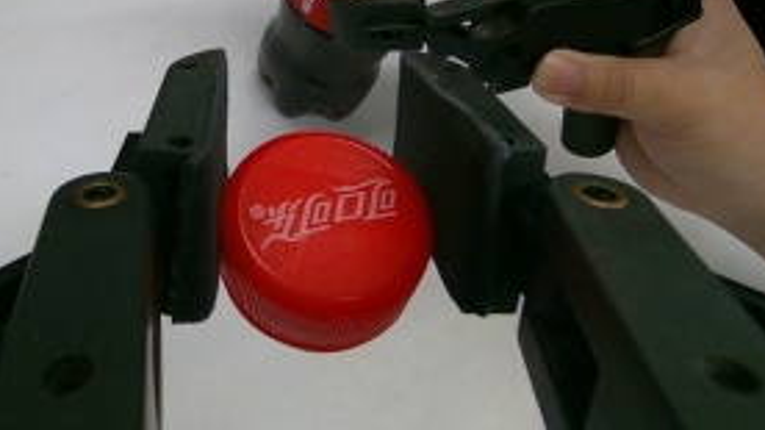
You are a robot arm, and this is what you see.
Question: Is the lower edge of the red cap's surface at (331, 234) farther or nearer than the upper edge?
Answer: Nearer

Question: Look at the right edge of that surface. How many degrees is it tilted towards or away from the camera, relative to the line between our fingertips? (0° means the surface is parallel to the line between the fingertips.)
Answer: Away from the camera by 4°

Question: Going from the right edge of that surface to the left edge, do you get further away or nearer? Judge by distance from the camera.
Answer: Nearer

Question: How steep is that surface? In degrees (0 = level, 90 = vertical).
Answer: 13°

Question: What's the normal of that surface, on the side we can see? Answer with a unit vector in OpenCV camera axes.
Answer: (0.22, -0.42, -0.88)

